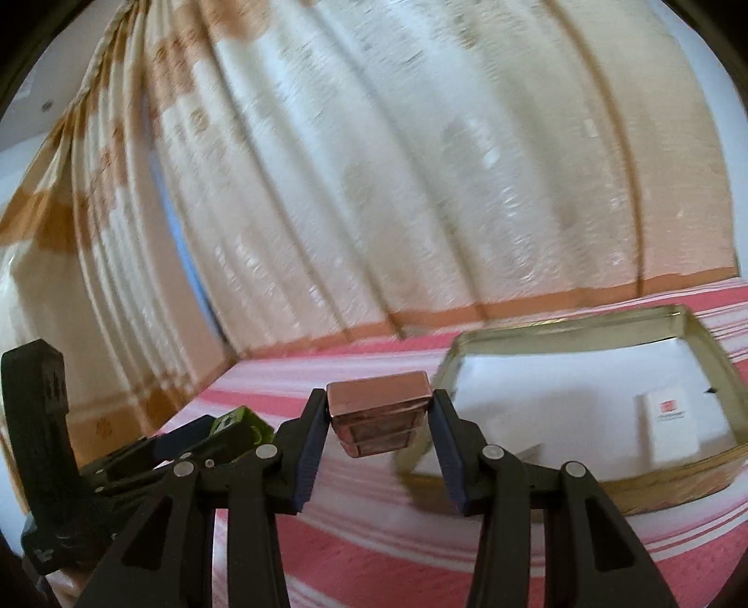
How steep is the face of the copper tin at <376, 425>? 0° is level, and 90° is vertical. 68 deg
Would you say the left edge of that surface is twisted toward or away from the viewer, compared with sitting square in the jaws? Toward
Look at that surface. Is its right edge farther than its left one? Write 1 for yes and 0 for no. 1
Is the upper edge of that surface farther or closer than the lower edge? Closer
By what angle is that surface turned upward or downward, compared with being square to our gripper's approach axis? Down by 26 deg
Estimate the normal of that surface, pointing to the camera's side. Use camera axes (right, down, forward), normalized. [0.22, 0.59, -0.78]
